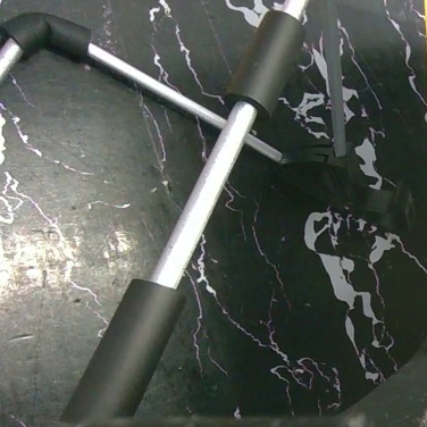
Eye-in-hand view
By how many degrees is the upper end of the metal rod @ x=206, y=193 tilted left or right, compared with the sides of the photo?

right by 26°

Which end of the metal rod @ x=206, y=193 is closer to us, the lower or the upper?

the lower end

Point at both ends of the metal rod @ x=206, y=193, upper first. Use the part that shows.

x=249, y=103 and x=162, y=285

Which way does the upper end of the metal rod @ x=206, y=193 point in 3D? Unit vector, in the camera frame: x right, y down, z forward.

x=0.37, y=-0.86, z=0.35

